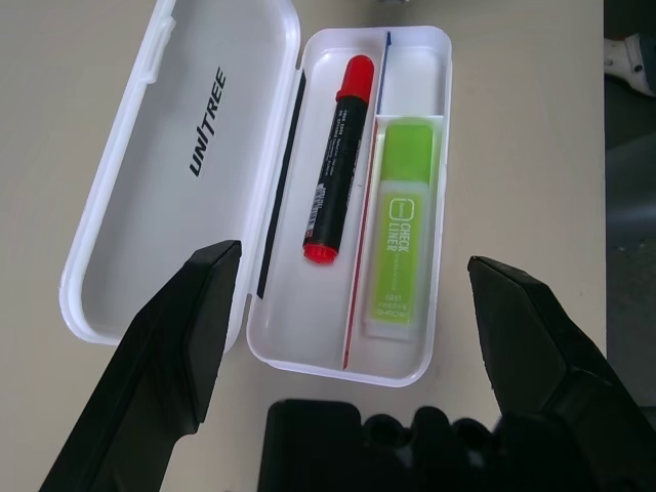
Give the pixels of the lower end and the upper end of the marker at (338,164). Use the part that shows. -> (316,263) and (363,55)
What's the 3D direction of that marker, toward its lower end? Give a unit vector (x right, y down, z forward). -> x=-0.21, y=0.93, z=-0.29
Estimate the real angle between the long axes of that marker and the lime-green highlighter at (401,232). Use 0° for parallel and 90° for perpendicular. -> 6 degrees
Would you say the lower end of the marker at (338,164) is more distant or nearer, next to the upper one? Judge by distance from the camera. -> nearer
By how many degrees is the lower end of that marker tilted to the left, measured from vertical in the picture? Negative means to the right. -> 13
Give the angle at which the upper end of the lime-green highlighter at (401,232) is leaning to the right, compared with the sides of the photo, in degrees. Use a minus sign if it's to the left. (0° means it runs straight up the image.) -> 4
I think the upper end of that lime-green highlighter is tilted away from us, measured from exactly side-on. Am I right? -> yes
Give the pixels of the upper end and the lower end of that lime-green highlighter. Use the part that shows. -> (408,122) and (394,338)
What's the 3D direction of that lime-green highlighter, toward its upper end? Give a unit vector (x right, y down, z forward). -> x=0.11, y=-0.95, z=0.28
